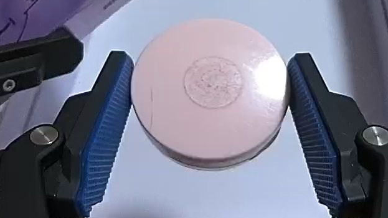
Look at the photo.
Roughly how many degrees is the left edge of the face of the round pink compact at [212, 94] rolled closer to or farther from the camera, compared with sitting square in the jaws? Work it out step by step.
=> Normal (right, down, forward): [-0.12, -0.35, -0.93]
Line between the fingertips: [1.00, 0.01, -0.04]
Result: Farther by 5 deg.
